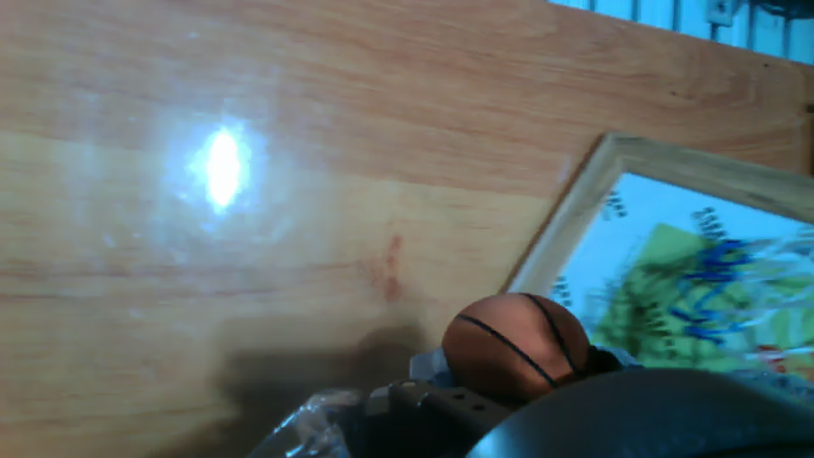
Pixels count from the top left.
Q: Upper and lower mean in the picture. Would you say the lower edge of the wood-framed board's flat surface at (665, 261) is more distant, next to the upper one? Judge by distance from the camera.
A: No
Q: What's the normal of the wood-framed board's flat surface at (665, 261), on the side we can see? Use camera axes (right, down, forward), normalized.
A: [-0.46, -0.47, -0.75]
